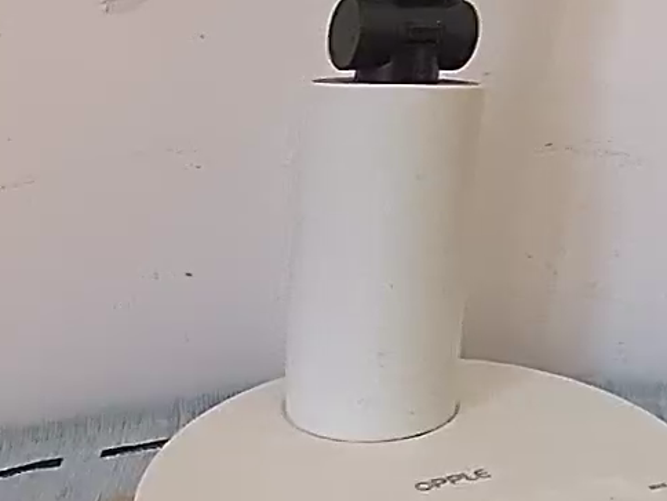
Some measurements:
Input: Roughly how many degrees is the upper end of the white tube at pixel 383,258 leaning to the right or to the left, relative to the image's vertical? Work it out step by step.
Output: Ends: upper 401,78; lower 372,442
Result: 4 degrees right
